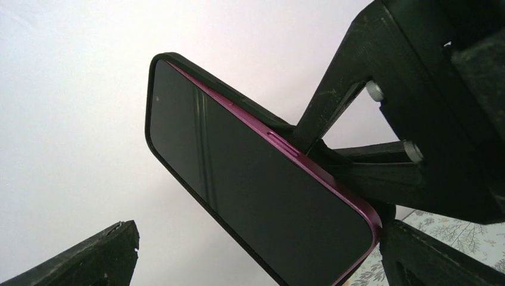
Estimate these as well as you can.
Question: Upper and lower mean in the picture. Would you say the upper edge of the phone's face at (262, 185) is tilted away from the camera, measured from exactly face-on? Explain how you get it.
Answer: Normal (right, down, forward): (-0.62, 0.31, -0.72)
Result: Nope.

